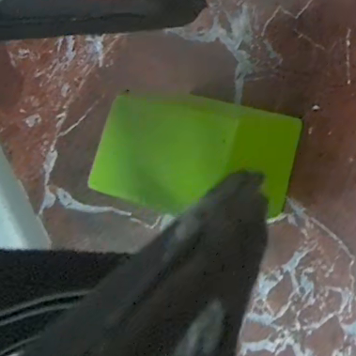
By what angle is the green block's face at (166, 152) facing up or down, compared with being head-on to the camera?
3° up.
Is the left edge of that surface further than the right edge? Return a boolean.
True
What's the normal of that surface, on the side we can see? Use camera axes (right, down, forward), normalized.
(-0.76, 0.00, -0.64)
